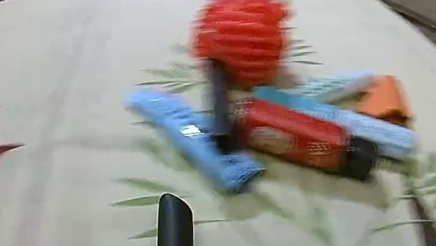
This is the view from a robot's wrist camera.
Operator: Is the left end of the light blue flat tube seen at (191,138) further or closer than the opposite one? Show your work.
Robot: Ends: left (137,85); right (244,192)
Axis, right to left (right, down, forward): [-0.60, -0.53, 0.60]
Result: Further
